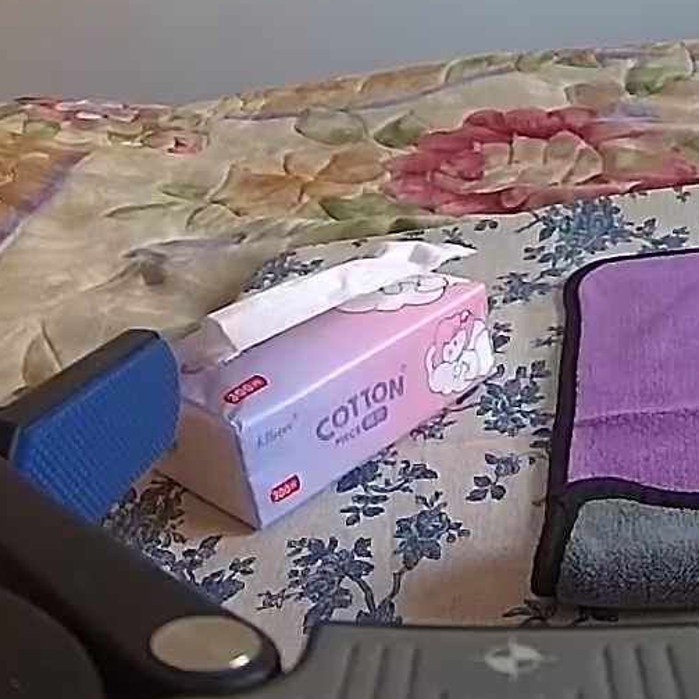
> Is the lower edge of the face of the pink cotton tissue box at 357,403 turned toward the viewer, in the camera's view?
no
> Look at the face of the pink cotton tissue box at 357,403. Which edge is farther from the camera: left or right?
right
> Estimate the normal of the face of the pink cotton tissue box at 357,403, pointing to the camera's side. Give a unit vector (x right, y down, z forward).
[0.67, 0.23, -0.71]
